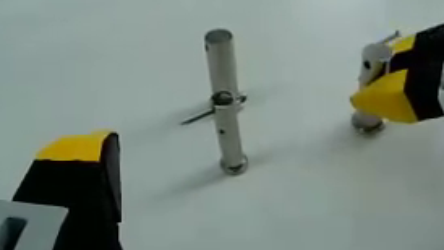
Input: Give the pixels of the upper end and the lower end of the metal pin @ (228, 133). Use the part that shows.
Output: (223, 91) and (235, 174)
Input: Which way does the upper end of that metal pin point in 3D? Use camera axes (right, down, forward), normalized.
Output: [-0.09, -0.66, -0.74]
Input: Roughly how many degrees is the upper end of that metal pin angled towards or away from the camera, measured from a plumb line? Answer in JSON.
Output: {"direction": "away", "degrees": 1}
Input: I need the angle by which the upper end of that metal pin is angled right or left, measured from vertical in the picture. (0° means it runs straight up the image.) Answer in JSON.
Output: {"direction": "left", "degrees": 9}
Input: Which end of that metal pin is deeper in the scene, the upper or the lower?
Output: Lower.
